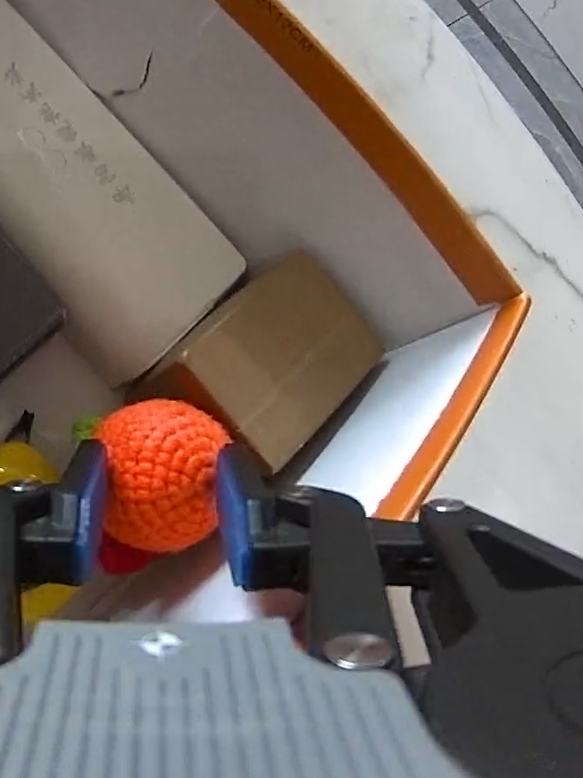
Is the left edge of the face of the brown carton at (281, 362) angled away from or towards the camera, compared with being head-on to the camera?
Towards.
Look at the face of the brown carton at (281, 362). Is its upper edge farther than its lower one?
Yes.
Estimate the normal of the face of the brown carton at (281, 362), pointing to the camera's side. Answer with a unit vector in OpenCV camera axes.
[0.45, -0.23, -0.86]
